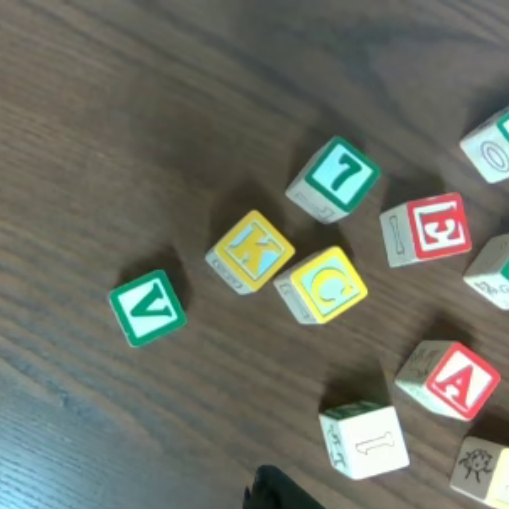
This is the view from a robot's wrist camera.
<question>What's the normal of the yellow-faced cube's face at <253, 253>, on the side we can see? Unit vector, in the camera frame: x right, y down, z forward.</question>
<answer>(0.26, -0.13, -0.96)</answer>
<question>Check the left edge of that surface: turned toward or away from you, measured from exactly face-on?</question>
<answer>toward me</answer>
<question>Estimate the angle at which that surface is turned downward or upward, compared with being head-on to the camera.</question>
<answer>8 degrees upward</answer>
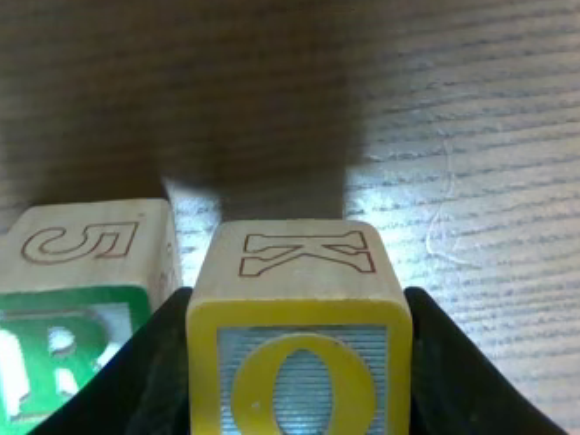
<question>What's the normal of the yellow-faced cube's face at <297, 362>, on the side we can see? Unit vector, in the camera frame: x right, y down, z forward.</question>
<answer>(0.00, 0.29, -0.96)</answer>
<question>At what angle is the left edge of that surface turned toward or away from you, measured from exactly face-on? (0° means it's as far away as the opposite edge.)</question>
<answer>1 degree toward me</answer>
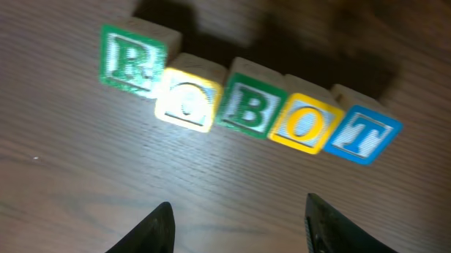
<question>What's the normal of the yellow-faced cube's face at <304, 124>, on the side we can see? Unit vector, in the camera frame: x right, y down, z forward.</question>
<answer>(-0.08, 0.48, -0.88)</answer>
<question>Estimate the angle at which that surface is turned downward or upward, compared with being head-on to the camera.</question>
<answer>29 degrees downward</answer>
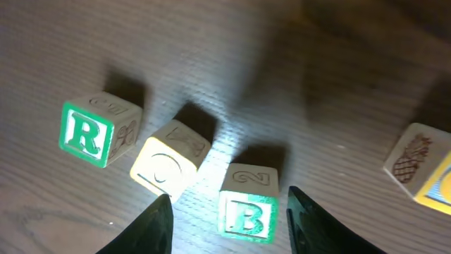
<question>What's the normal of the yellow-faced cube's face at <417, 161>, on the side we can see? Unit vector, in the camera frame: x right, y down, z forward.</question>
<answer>(-0.93, -0.37, 0.05)</answer>
